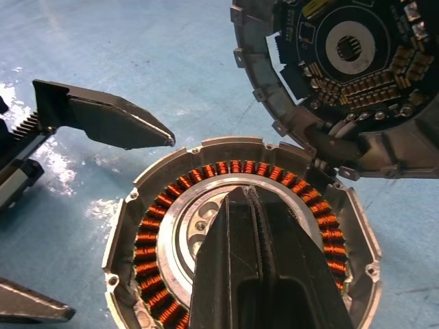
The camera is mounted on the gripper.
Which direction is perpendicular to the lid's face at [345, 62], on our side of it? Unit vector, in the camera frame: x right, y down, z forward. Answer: (-0.76, 0.48, -0.43)
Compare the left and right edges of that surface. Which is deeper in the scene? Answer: left
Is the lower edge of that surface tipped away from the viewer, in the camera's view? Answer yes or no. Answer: yes
